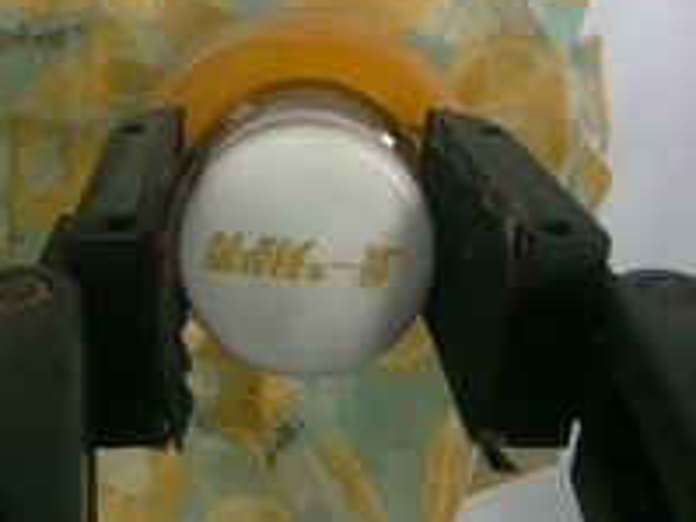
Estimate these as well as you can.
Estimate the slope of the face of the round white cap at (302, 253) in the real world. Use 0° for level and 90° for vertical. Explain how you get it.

Normal (right, down, forward): [0.11, 0.33, -0.94]
Up: [0.06, 0.29, -0.96]
Result: 4 degrees

